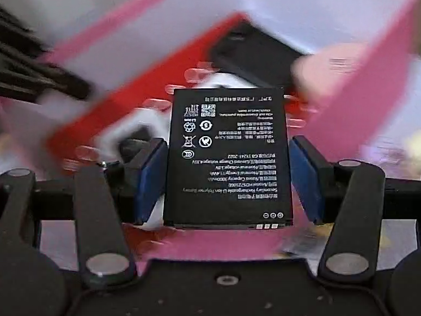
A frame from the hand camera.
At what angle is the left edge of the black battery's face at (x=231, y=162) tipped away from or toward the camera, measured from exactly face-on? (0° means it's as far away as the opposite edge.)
away from the camera by 3°
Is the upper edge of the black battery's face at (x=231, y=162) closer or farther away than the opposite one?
farther away
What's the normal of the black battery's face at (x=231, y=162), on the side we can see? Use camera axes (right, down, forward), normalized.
[-0.10, -0.42, -0.90]
